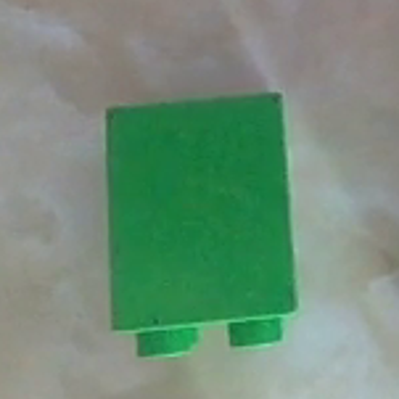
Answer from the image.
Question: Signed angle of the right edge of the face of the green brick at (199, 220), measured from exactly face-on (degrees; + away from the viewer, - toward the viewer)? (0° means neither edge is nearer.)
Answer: -6

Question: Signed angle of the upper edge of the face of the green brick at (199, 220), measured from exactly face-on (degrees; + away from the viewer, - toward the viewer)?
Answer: 2

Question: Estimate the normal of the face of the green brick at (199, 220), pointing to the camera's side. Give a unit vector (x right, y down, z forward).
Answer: x=-0.11, y=-0.06, z=-0.99

